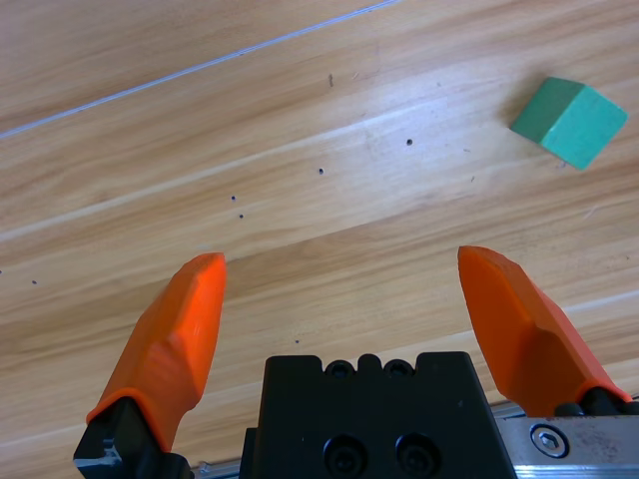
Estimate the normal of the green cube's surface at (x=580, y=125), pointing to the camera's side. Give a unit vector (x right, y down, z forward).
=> [0.03, 0.47, -0.88]
